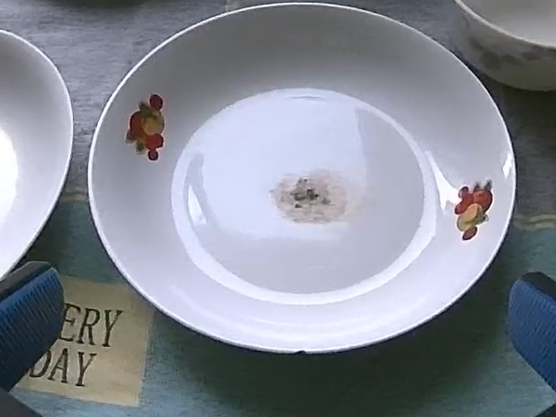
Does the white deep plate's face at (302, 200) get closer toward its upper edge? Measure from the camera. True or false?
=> False
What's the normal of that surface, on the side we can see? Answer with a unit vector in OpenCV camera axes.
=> (-0.02, -0.52, -0.85)
